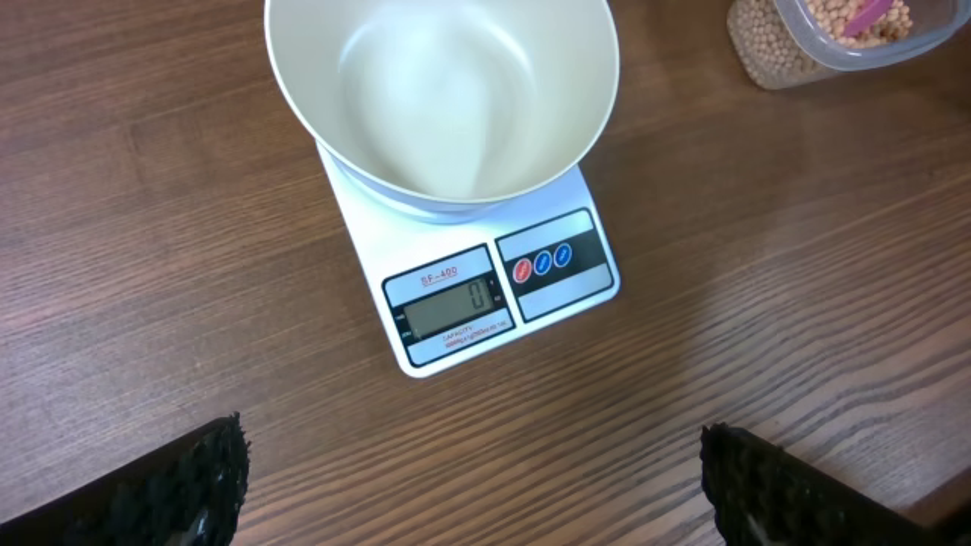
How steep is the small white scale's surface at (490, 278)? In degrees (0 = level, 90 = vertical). 7 deg.
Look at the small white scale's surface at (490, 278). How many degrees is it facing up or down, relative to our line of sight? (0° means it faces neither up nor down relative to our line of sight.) Up by 3 deg.
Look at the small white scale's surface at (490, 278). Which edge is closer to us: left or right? Left.
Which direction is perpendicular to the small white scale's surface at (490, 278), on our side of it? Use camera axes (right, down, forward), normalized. x=0.25, y=-0.05, z=-0.97
